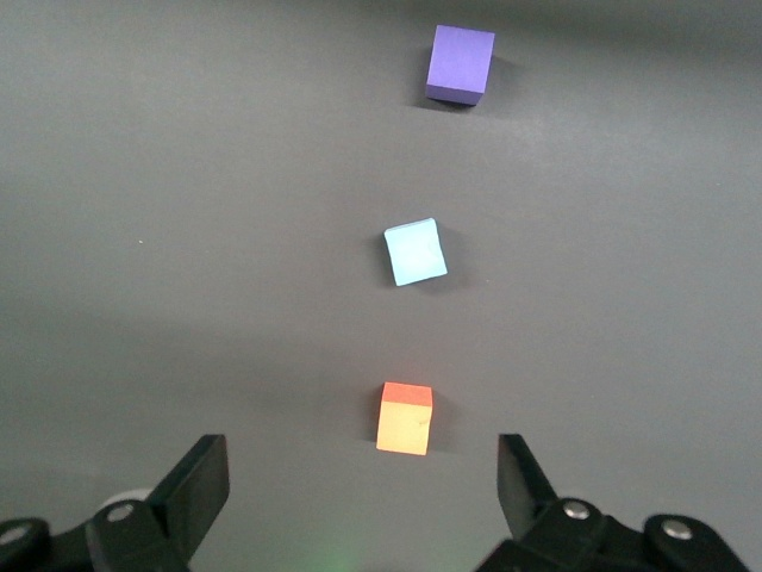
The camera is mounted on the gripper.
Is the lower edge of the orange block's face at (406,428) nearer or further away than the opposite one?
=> Further away.
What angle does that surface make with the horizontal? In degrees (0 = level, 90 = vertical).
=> 2 degrees.
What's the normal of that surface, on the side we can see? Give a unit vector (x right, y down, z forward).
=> [-0.04, 0.15, -0.99]
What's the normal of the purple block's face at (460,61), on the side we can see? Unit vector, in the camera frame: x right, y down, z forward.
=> [-0.12, 0.17, -0.98]
